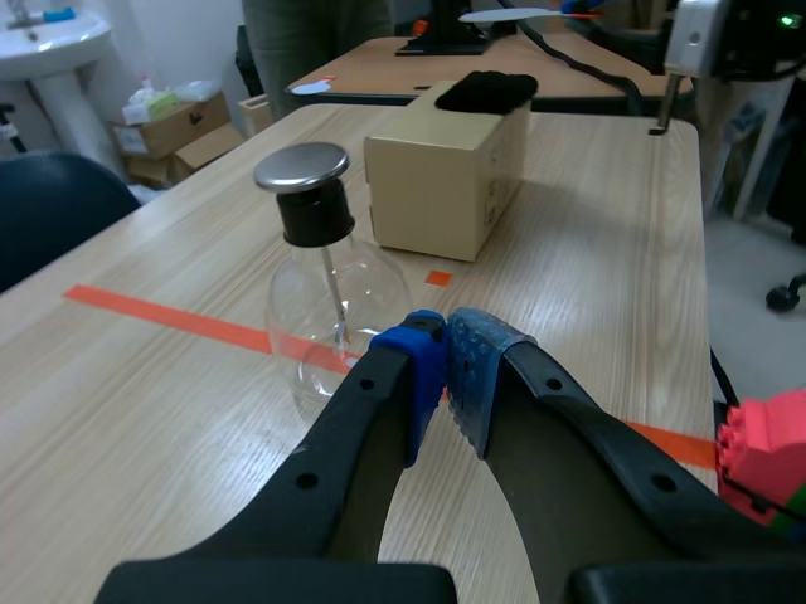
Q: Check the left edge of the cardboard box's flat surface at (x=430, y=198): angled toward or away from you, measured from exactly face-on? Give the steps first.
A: Normal (right, down, forward): x=-0.42, y=0.56, z=-0.71
Result: away
